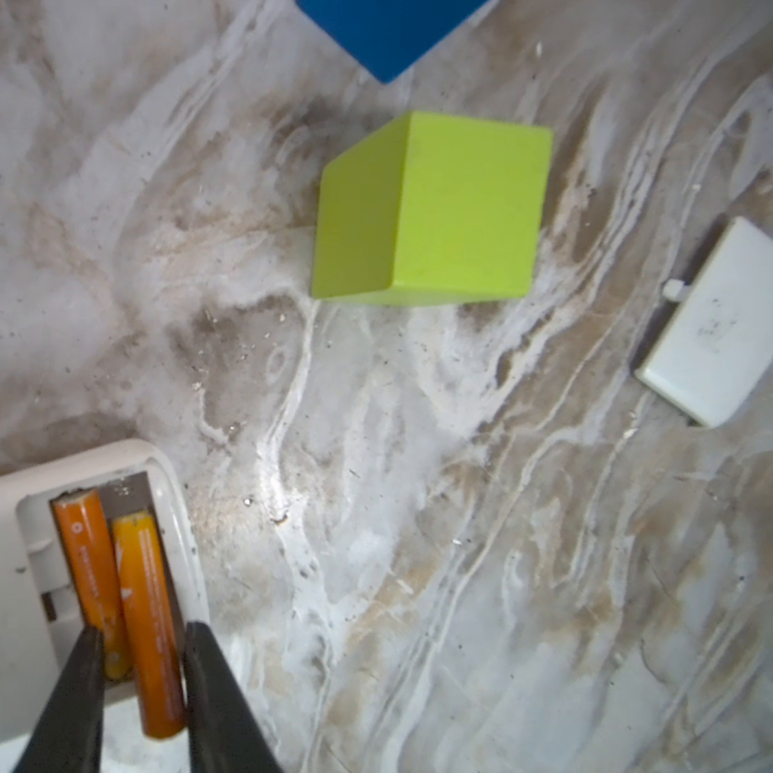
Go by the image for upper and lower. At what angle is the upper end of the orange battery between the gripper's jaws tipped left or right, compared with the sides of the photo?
Left by 9 degrees.
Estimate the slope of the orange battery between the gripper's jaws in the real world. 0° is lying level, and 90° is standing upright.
16 degrees.
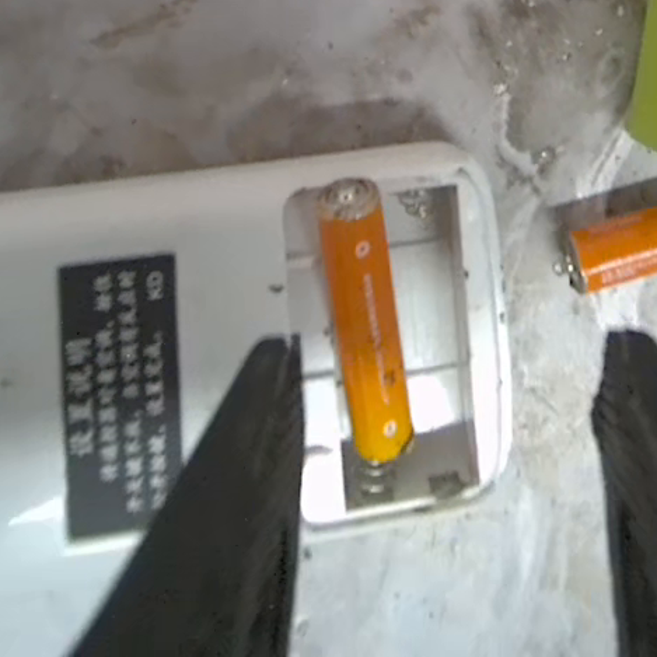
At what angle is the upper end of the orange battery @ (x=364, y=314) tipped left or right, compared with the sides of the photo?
Left by 8 degrees.
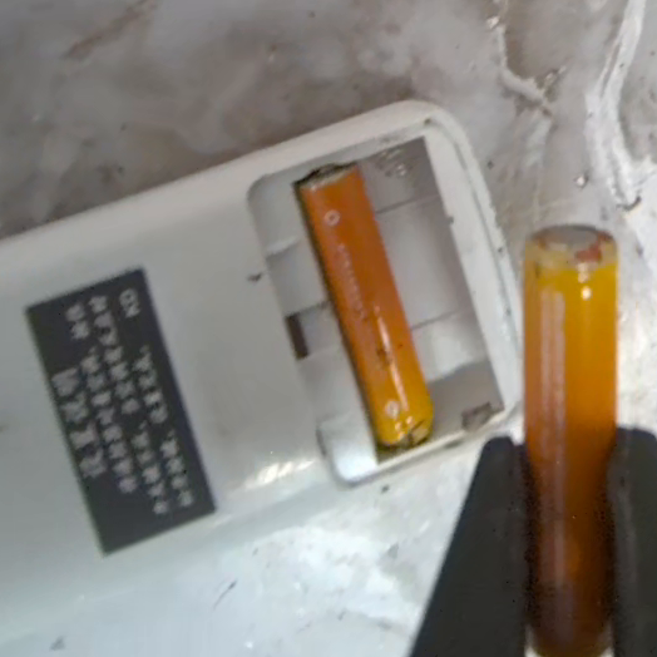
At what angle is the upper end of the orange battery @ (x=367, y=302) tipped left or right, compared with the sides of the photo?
Left by 18 degrees.
